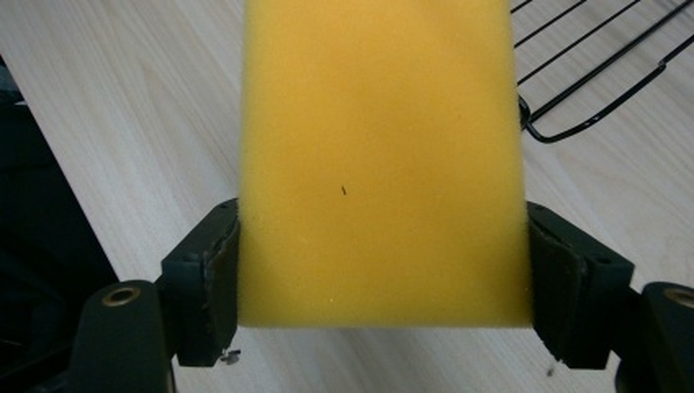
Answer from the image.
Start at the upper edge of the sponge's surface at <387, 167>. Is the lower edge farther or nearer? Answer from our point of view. Nearer.
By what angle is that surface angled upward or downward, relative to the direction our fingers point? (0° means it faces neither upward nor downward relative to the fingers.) 22 degrees up.
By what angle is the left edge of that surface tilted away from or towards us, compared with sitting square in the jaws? 1 degree away.
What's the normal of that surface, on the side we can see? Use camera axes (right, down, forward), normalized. x=-0.01, y=-0.09, z=-1.00
